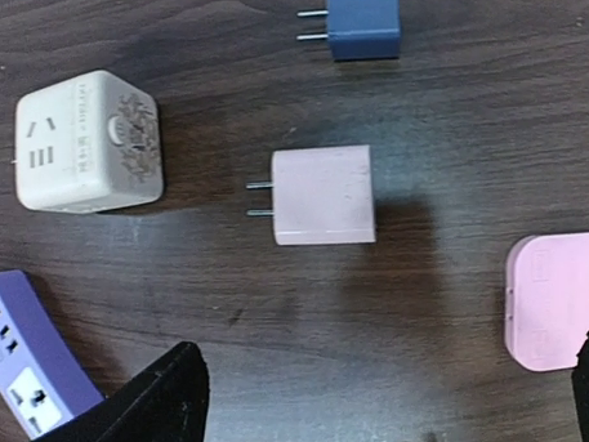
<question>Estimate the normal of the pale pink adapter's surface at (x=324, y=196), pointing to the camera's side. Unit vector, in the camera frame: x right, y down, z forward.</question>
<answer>[-0.22, 0.00, -0.98]</answer>
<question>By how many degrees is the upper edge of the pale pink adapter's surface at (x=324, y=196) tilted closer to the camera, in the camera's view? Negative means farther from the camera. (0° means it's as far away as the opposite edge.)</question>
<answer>-3</answer>
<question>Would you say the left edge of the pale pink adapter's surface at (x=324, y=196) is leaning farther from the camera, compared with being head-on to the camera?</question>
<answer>yes</answer>
